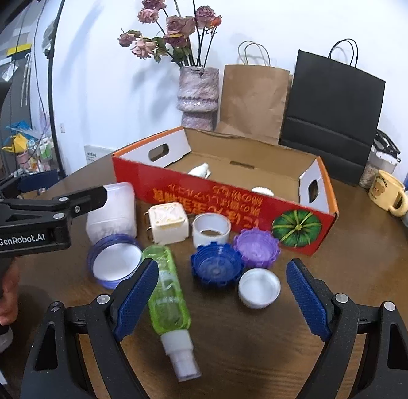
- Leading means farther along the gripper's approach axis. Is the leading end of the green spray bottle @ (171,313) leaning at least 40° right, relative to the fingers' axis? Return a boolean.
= False
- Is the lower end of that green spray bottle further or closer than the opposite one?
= Closer.
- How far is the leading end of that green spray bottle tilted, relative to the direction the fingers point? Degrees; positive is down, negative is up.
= -27
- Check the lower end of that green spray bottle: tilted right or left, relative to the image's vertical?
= Right.
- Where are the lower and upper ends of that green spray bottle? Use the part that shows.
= (186,380) and (162,244)
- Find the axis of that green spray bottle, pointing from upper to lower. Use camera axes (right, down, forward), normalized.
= x=0.20, y=0.60, z=-0.77
